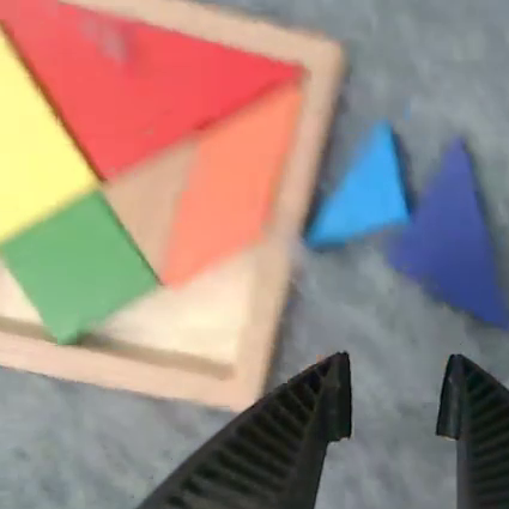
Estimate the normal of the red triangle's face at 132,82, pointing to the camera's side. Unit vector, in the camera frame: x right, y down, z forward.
(-0.19, 0.01, -0.98)
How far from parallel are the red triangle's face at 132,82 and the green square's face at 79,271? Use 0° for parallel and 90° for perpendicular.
1°.
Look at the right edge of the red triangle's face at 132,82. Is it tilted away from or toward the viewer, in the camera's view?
Toward the viewer.
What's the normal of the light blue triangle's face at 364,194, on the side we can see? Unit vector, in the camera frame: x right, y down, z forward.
(-0.19, 0.03, -0.98)
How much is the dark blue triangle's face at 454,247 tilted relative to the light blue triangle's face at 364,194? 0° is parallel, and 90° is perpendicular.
1°.
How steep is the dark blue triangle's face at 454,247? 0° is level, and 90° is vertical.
2°.
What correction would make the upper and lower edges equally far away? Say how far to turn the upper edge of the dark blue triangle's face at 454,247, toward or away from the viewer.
Turn it away from the viewer by 2°.
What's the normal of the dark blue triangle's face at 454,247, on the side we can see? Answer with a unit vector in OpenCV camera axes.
(-0.17, 0.04, -0.98)
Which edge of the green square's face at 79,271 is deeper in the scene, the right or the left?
The left edge.
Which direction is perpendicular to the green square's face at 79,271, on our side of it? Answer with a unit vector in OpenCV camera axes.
(-0.19, 0.00, -0.98)
